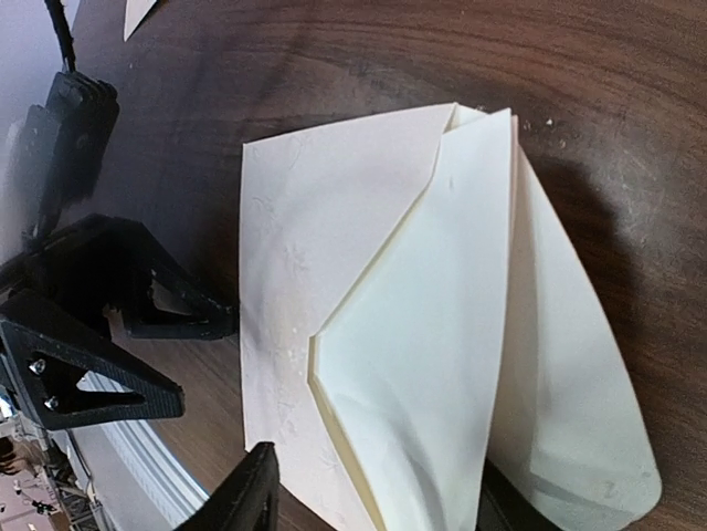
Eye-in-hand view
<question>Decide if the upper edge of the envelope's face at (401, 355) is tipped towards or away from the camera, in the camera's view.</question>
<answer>Towards</answer>
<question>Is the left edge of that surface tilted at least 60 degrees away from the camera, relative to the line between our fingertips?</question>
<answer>No</answer>
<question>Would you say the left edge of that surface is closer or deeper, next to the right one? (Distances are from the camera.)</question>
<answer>Deeper</answer>
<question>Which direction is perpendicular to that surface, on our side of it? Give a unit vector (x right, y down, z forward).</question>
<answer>[-0.73, 0.07, -0.68]</answer>
